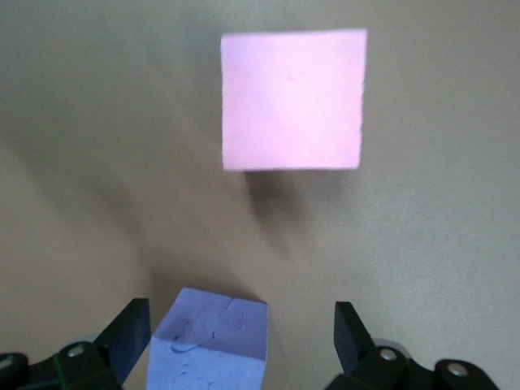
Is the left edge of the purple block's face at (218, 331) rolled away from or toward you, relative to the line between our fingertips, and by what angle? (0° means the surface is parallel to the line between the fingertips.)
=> Toward by 12°
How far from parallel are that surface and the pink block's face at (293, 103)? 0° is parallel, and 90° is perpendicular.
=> 87°
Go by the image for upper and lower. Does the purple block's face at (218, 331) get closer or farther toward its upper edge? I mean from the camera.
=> Farther
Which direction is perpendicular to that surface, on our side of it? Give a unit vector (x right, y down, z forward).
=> (0.18, -0.96, -0.21)
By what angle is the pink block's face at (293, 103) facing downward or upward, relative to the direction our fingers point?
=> Down by 4°
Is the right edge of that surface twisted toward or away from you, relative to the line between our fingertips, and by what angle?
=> Toward by 4°
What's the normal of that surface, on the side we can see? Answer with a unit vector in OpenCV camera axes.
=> (-0.08, 0.15, -0.99)
